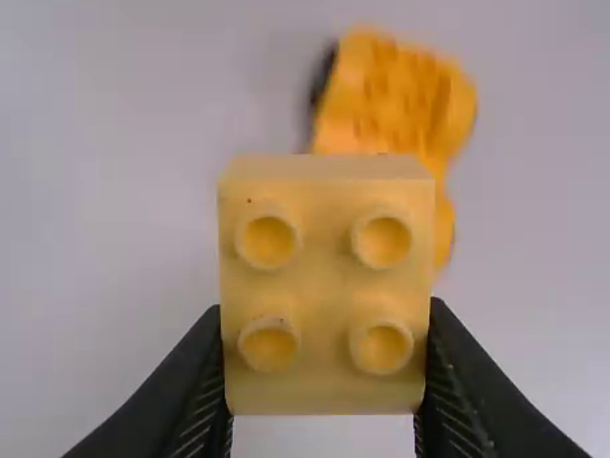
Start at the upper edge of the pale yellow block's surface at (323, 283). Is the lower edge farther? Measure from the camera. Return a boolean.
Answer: True
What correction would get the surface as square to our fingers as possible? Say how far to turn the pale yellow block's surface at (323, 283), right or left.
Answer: Turn it left by 1°.
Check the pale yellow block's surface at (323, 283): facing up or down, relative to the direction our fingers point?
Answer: Up.
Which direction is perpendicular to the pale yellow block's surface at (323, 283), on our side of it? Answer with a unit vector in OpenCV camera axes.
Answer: (-0.01, 0.28, -0.96)
